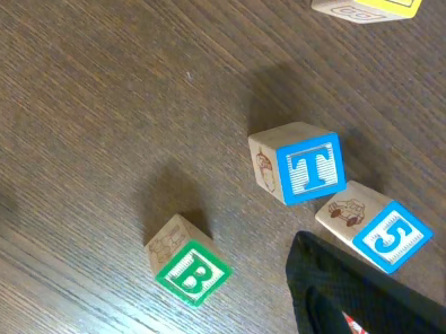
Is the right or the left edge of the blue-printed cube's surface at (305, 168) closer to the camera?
The left edge.

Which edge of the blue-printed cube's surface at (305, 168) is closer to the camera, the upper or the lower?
The upper edge.

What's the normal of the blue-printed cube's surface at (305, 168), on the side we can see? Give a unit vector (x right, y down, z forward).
x=0.32, y=0.29, z=-0.90

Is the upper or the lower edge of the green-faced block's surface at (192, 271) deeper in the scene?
The lower edge.

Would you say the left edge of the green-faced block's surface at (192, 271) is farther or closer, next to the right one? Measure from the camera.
Closer.

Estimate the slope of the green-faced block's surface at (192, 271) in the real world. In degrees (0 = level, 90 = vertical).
1 degree.

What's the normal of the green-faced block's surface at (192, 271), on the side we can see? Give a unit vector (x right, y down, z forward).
x=0.34, y=0.28, z=-0.90

